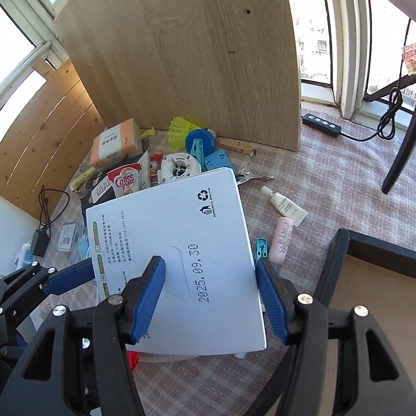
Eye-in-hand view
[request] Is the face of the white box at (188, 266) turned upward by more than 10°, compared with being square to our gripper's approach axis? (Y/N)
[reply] Y
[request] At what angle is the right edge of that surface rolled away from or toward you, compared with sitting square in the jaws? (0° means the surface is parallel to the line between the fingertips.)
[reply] 12° toward me.
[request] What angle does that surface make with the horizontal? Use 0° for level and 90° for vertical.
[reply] 19°.
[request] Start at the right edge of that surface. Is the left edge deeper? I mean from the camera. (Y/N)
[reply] Y
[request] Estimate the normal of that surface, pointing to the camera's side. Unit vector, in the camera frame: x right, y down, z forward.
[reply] x=-0.21, y=-0.13, z=-0.97
